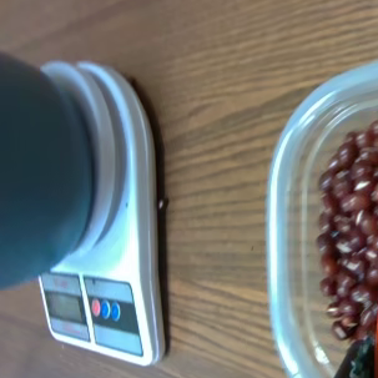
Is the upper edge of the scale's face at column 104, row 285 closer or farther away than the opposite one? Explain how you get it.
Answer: Normal (right, down, forward): (-0.82, 0.10, -0.56)
Result: Closer.
